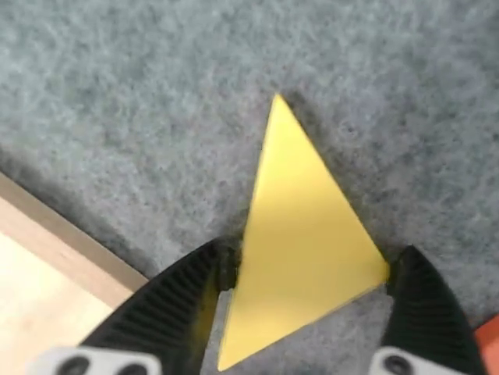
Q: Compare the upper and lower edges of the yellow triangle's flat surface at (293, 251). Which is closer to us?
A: upper
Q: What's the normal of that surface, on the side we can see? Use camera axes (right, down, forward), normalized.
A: x=0.03, y=0.37, z=-0.93
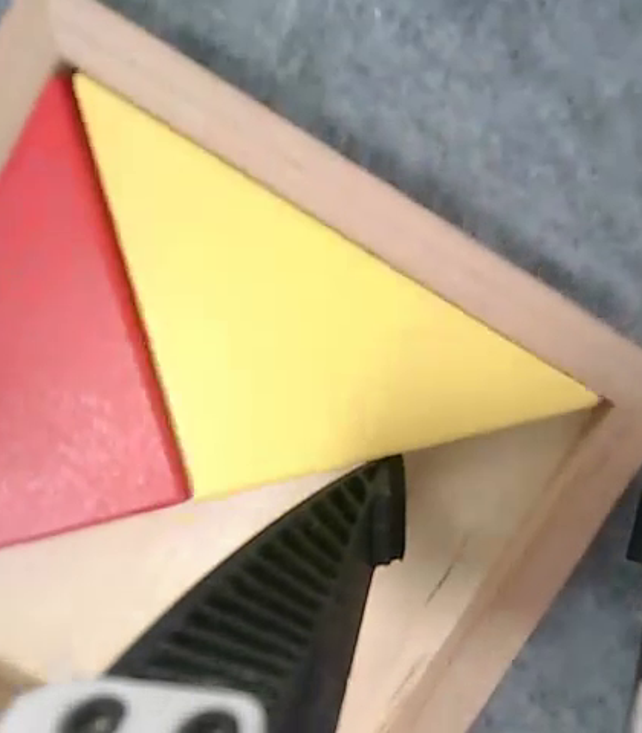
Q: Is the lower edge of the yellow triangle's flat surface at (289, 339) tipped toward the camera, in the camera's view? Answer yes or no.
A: no
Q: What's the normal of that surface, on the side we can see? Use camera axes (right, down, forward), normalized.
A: x=-0.16, y=0.19, z=-0.97
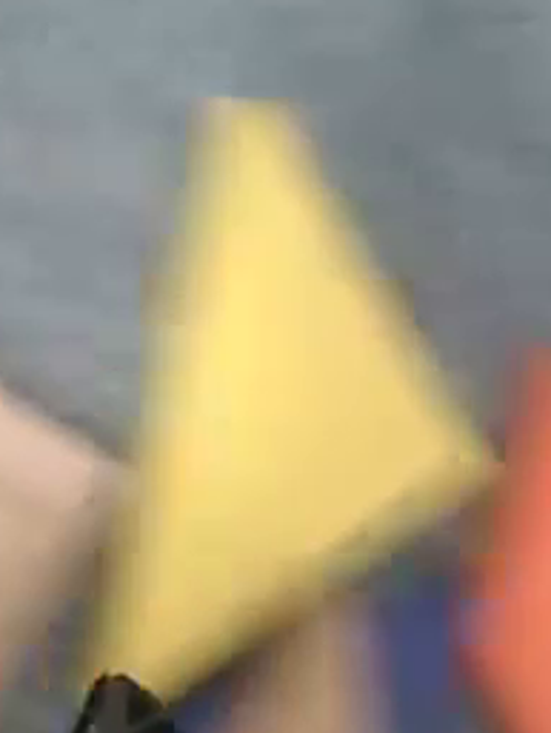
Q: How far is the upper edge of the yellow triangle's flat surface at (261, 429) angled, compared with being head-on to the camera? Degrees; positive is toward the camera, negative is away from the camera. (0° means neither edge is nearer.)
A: -9
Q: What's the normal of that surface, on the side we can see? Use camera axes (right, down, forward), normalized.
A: x=0.33, y=-0.19, z=-0.93
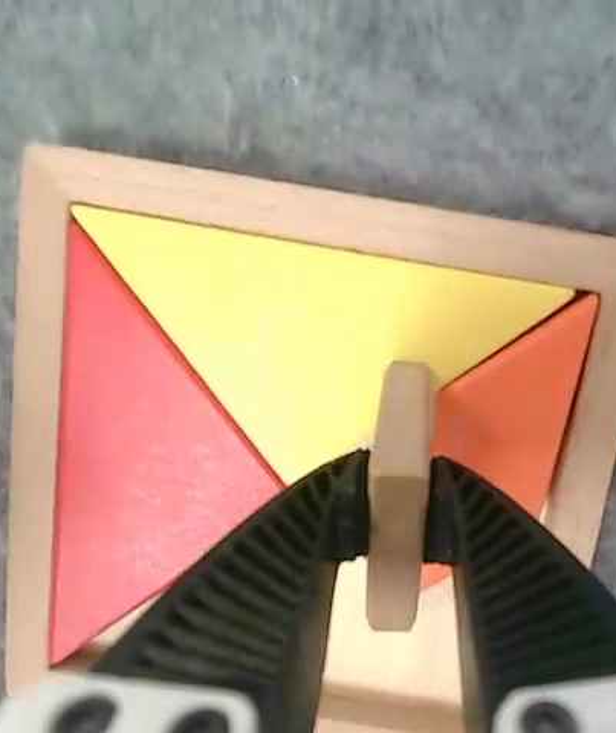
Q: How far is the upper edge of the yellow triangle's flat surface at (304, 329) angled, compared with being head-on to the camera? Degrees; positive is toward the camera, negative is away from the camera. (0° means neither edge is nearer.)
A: 12
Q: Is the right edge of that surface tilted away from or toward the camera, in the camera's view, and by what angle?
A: toward by 15 deg
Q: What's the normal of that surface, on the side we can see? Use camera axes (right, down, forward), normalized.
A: x=-0.25, y=0.24, z=-0.94
